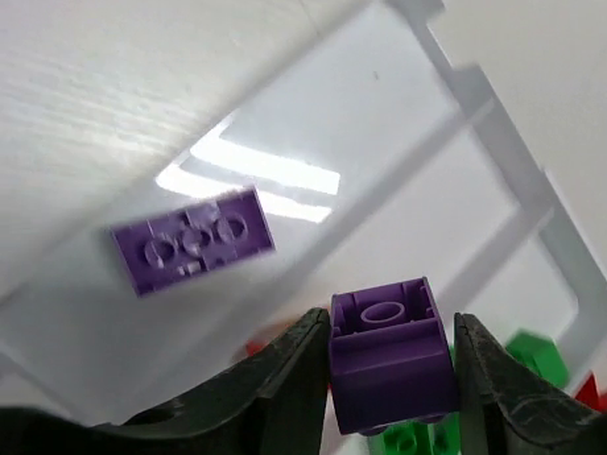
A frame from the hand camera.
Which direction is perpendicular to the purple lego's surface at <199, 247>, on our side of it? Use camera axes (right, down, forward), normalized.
(0.32, 0.00, -0.95)

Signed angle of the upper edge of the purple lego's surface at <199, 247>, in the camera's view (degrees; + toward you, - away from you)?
2

